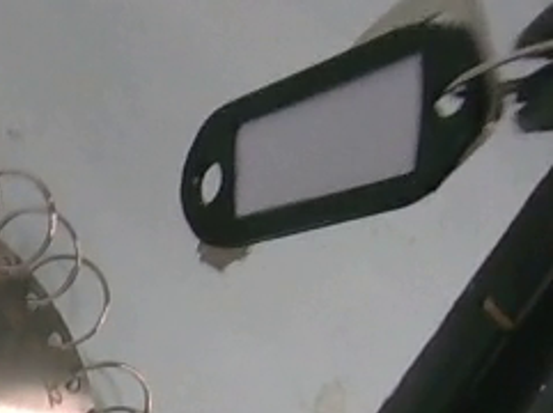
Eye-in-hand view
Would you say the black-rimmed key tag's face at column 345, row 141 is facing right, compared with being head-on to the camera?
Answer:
No.
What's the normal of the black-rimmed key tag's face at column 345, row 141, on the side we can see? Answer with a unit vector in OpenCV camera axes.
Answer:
x=-0.67, y=0.01, z=-0.74
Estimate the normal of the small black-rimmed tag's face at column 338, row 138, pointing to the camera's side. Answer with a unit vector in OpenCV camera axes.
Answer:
x=-0.67, y=0.01, z=-0.74
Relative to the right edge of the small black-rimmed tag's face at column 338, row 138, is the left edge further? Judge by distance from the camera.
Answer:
Yes.
